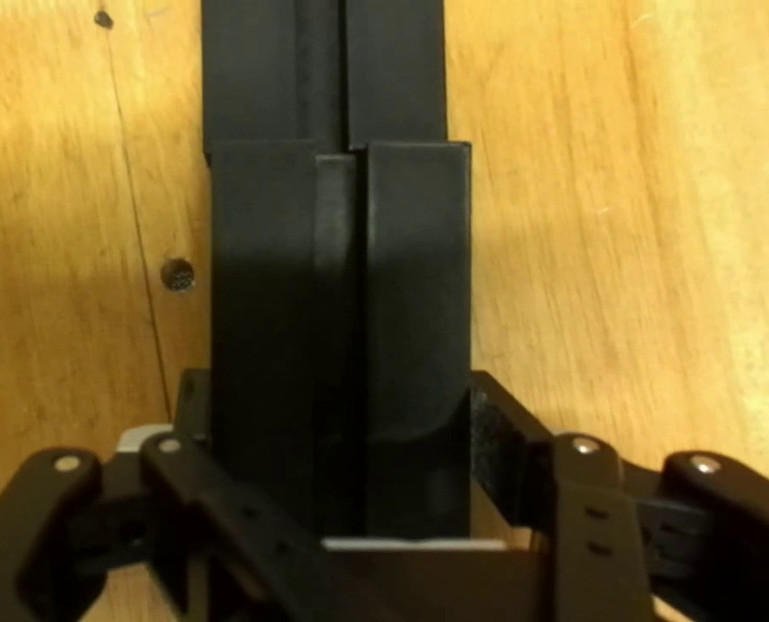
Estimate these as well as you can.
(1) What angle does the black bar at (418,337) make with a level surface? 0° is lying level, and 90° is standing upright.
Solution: 1°
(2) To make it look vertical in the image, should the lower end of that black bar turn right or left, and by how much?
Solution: 0°
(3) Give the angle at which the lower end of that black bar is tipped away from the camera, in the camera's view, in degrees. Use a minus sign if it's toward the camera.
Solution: 0
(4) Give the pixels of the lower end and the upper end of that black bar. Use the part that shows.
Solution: (419,538) and (416,139)
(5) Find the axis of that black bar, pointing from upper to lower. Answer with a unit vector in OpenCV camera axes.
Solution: [0.01, 1.00, -0.04]
